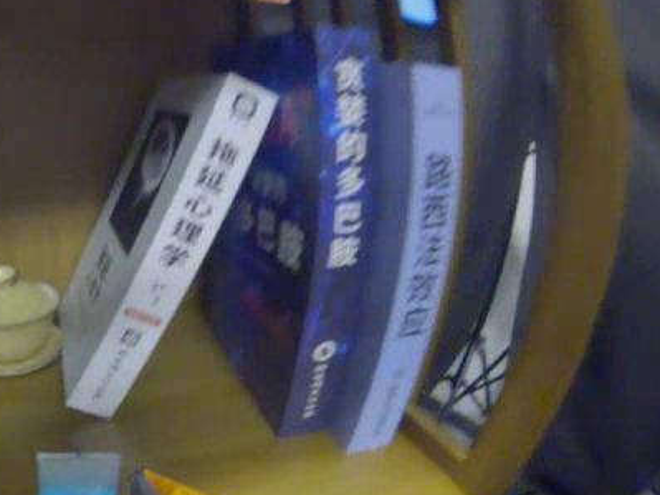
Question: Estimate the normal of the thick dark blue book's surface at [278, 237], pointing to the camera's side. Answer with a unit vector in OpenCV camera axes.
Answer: x=-0.85, y=0.06, z=-0.53

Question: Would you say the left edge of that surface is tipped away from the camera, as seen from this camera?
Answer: yes

